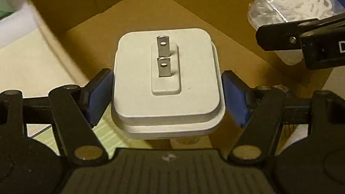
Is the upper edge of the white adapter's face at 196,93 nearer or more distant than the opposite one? more distant
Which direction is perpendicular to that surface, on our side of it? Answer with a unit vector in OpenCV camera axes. x=-0.03, y=-0.45, z=-0.89
